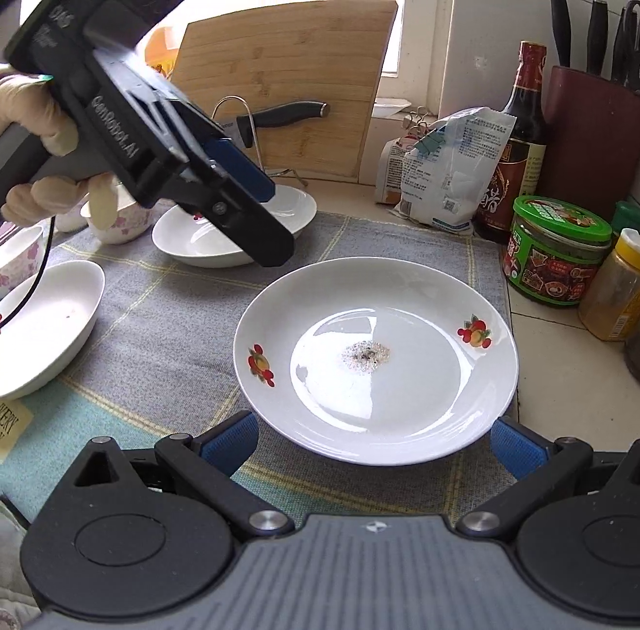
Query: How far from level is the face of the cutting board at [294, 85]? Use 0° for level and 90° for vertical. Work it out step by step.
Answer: Normal (right, down, forward): (-0.40, 0.27, -0.88)
Up: (-0.03, -0.76, -0.65)
Result: 68°
